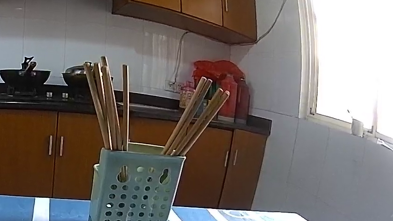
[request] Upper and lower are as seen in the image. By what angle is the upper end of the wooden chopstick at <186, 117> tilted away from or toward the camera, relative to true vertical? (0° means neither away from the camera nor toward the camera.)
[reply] Toward the camera by 13 degrees.
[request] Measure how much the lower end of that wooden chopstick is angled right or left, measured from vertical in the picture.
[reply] Left by 29 degrees.
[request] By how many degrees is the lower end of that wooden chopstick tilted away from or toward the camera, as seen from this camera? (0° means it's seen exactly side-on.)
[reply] Away from the camera by 14 degrees.
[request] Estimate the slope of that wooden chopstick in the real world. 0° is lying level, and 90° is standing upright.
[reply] 66 degrees.
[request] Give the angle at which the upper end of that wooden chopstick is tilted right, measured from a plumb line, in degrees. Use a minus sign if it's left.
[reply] 21
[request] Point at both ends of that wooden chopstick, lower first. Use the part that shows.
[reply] <164, 155> and <207, 78>
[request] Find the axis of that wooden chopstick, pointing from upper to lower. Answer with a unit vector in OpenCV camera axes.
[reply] x=-0.50, y=0.84, z=0.20
